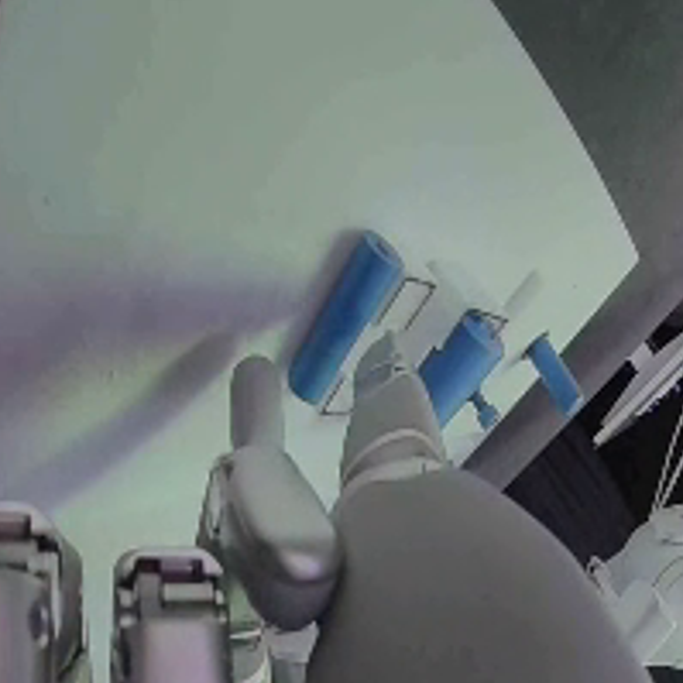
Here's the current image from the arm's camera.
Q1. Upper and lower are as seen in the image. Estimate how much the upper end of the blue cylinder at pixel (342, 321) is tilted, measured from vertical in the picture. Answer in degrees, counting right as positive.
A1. 30

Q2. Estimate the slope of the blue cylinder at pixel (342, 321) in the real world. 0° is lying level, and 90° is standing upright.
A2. 1 deg

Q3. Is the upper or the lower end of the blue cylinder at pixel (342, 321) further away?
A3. the lower end

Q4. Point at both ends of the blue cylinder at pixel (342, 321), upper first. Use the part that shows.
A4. (388, 244) and (298, 397)

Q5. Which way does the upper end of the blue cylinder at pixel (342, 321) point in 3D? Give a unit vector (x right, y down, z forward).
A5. [0.54, -0.72, -0.43]

